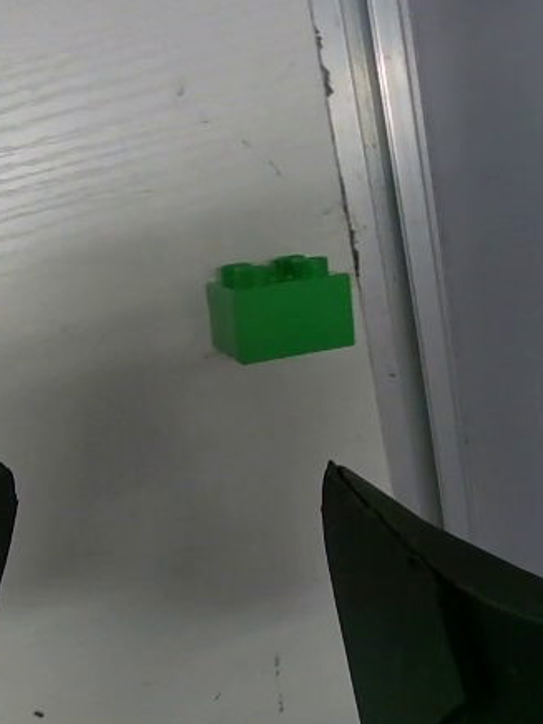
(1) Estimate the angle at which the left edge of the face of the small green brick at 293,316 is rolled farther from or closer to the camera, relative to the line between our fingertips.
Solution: 10 degrees closer to the camera
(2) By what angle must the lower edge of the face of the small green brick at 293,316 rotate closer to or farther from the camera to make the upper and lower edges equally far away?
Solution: turn it 4 degrees closer to the camera
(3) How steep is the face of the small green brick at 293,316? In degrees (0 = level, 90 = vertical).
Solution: 4 degrees
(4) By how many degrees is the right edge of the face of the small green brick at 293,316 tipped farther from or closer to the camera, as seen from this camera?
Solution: 19 degrees farther from the camera
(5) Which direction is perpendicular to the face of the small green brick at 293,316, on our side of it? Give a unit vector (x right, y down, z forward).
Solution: [0.29, 0.13, -0.95]
